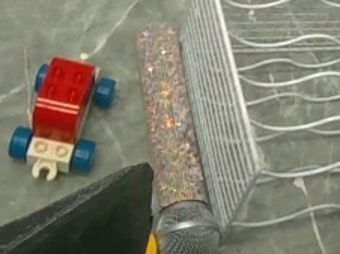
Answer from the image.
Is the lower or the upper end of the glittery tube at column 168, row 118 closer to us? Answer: lower
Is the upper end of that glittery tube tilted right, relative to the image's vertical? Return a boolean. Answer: false
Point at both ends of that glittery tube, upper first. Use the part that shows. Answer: column 152, row 27 and column 184, row 207
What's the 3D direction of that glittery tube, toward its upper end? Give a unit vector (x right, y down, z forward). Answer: (-0.14, -0.84, 0.53)
